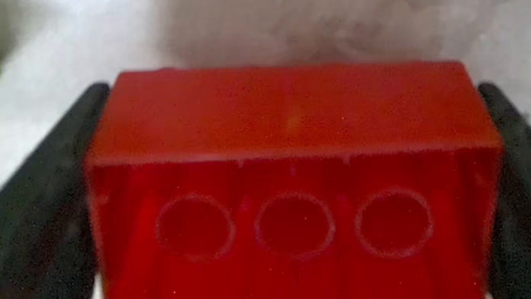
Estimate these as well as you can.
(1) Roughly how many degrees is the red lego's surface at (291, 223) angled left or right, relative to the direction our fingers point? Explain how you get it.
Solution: Normal (right, down, forward): [0.00, 0.54, -0.84]
Fingers: [0.02, -0.83, 0.55]
Result: 2° right
